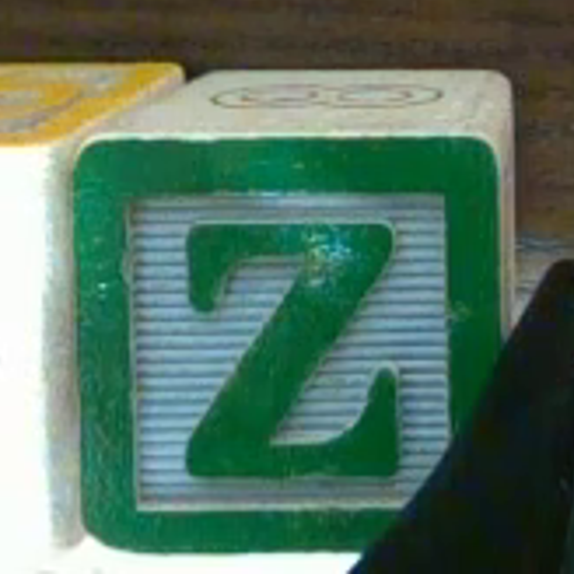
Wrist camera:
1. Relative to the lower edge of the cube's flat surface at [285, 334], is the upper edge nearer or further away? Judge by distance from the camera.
Nearer
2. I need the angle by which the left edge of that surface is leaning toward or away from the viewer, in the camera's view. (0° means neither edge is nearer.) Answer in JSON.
{"direction": "away", "degrees": 9}
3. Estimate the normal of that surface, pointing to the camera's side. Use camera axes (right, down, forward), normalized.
x=-0.15, y=0.32, z=-0.94
